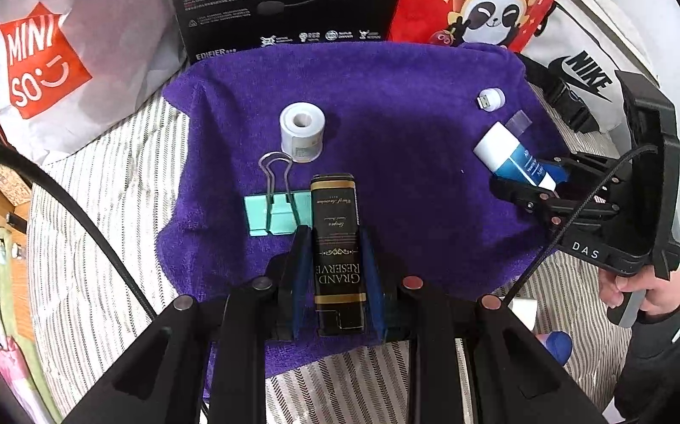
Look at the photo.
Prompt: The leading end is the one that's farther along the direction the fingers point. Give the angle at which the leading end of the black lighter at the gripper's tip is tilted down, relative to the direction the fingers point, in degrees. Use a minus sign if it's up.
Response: -50

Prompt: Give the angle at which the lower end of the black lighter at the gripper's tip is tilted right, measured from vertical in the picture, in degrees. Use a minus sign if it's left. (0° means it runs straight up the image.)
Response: 4

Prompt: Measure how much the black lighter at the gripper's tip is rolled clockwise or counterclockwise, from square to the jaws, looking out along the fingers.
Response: 5° counterclockwise

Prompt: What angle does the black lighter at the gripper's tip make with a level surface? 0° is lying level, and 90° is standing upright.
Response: 2°

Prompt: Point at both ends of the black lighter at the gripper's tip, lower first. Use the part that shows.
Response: (343, 334) and (332, 174)

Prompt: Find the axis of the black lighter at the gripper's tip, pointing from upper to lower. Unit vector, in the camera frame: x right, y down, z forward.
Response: (0.07, 0.96, -0.26)

